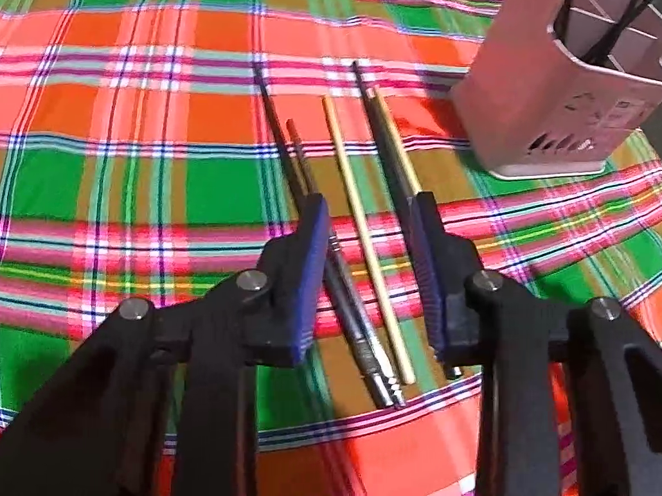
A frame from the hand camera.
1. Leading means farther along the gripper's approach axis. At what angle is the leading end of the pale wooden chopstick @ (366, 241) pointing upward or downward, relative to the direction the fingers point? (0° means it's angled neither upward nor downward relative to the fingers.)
up by 34 deg
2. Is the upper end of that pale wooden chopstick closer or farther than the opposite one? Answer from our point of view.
farther
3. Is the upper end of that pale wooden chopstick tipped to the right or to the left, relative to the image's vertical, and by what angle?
left by 17 deg
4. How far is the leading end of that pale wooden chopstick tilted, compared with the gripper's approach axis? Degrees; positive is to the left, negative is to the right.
18
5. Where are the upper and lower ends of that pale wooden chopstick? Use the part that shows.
(325, 95) and (410, 384)
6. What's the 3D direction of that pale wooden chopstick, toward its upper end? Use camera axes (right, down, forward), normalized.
x=-0.22, y=-0.91, z=0.34
